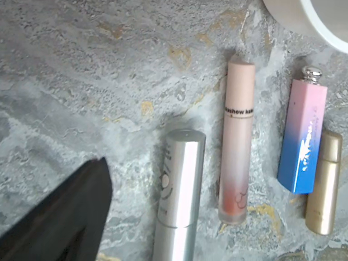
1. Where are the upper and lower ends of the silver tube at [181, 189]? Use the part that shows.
[189, 128] and [172, 260]
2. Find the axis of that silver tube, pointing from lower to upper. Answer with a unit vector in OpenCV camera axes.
(0.09, -0.95, -0.29)
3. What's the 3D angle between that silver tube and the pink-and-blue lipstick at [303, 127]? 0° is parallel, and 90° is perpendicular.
2°
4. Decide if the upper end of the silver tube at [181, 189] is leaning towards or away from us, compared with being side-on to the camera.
towards
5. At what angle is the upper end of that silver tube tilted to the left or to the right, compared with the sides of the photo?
right by 7°
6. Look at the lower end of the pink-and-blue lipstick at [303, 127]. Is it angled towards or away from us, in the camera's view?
away
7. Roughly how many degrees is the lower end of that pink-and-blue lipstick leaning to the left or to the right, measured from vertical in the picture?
left by 7°
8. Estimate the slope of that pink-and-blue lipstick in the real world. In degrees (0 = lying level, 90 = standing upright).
0°
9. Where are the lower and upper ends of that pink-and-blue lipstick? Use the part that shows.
[295, 194] and [309, 67]
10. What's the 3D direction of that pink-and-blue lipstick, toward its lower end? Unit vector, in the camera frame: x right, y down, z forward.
(-0.13, 0.95, 0.28)
